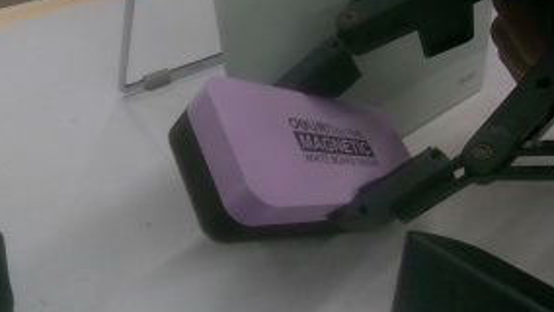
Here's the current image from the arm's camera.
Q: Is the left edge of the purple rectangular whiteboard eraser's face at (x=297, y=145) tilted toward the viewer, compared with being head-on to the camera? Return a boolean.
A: true
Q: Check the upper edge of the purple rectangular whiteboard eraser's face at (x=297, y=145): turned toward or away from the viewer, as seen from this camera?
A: away from the viewer
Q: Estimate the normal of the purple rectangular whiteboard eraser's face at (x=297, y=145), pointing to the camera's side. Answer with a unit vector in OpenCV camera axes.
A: x=0.66, y=-0.54, z=-0.52
